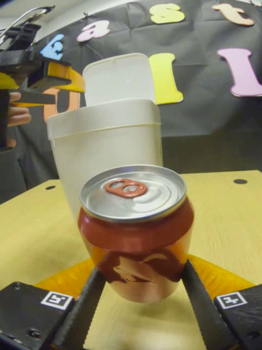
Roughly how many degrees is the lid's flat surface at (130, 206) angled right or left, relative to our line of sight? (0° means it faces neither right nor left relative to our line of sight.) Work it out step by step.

Normal (right, down, forward): (-0.12, -0.83, -0.55)
Result: Left by 10 deg

